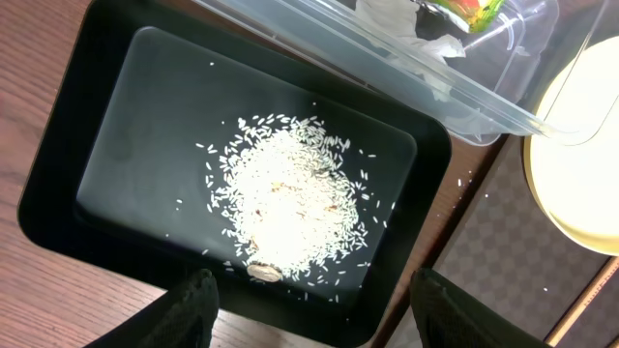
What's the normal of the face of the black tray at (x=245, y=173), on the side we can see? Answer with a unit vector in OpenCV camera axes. [0.06, 0.08, -1.00]
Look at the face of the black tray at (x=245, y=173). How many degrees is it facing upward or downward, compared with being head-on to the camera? downward by 5°
